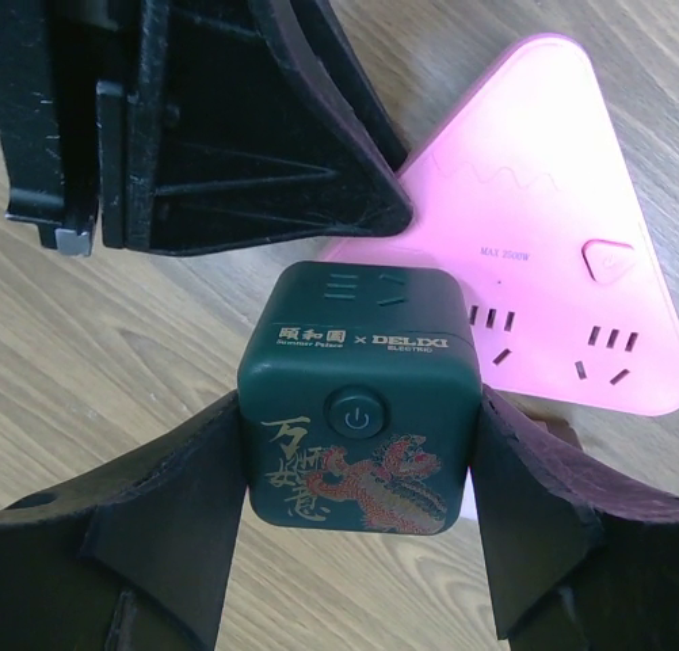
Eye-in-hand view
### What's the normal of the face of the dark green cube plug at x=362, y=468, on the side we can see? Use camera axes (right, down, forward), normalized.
x=-0.07, y=0.45, z=-0.89

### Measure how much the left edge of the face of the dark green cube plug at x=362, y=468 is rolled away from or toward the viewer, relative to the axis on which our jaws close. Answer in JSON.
{"direction": "none", "degrees": 0}

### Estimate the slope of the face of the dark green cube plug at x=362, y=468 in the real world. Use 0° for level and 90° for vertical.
12 deg

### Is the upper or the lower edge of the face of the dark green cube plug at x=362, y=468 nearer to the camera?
upper

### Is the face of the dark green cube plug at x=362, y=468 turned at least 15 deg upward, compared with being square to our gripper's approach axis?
yes

